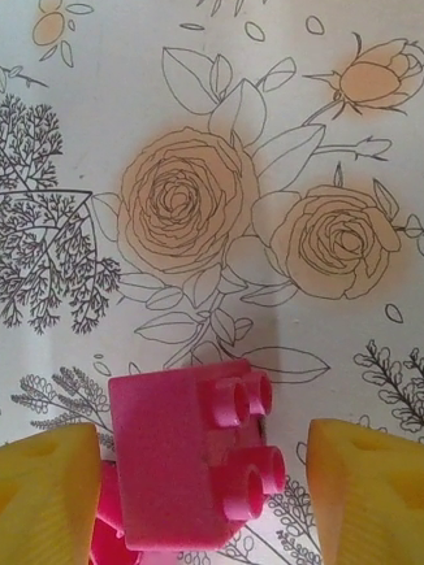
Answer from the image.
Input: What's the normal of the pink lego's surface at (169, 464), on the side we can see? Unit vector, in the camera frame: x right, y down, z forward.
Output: (-0.32, -0.23, -0.92)
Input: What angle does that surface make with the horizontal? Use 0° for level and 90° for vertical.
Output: 9 deg
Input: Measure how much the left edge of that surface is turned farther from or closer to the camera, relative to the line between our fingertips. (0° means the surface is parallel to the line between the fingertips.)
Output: farther by 20 deg
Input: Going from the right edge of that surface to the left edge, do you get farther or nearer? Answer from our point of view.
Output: farther
